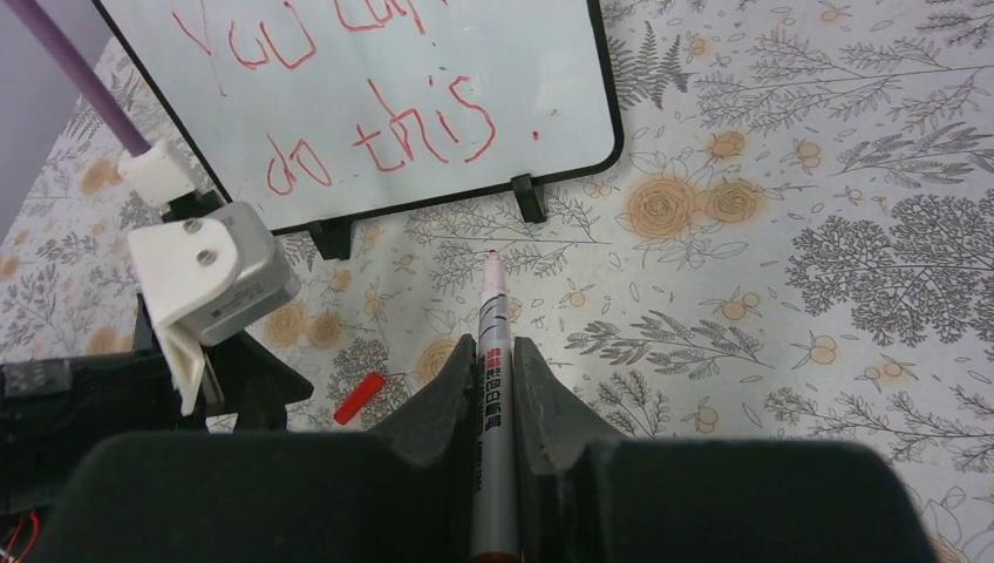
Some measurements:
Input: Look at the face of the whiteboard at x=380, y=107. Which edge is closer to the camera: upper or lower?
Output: the upper edge
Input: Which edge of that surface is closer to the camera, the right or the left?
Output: the right edge
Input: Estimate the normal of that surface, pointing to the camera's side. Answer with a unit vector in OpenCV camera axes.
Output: x=-0.22, y=0.60, z=-0.77
